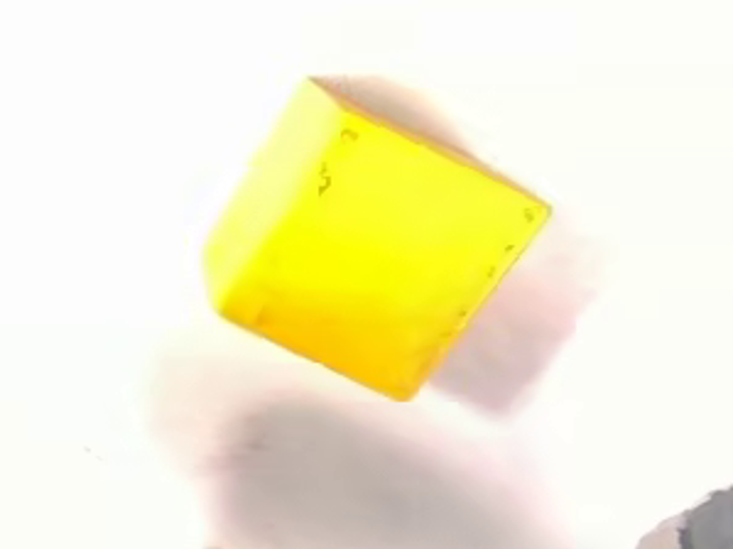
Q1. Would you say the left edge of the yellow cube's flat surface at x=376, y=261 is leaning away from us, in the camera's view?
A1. No.

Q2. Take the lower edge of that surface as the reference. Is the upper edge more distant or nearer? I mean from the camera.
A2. Nearer.

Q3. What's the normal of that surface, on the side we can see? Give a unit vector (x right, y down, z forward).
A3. x=0.19, y=0.32, z=-0.93

